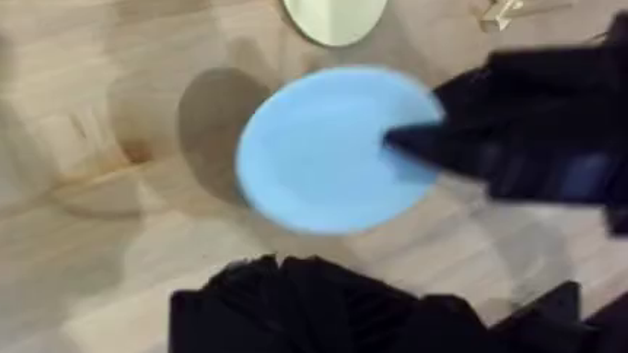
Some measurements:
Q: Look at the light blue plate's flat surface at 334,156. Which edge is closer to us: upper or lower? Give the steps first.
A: Normal (right, down, forward): [0.08, 0.56, -0.82]
Result: upper
